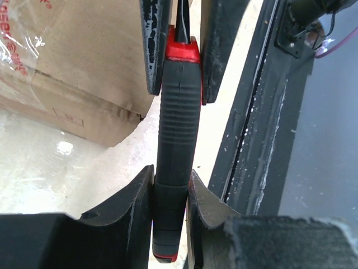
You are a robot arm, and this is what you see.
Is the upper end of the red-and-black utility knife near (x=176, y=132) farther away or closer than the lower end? closer
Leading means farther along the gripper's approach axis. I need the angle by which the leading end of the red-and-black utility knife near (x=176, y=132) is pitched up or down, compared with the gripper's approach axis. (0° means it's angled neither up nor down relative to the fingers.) 68 deg up
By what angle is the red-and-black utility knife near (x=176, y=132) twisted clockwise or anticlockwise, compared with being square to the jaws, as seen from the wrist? 4 deg clockwise
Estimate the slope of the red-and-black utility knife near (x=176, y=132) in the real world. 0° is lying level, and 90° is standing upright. 34 deg
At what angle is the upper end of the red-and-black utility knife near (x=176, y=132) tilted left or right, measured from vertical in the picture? 4 deg right
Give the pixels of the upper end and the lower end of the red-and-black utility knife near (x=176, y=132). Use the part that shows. (x=186, y=0) and (x=167, y=262)
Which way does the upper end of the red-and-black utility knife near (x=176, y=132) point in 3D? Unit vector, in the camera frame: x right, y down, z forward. (0.07, -0.90, -0.43)
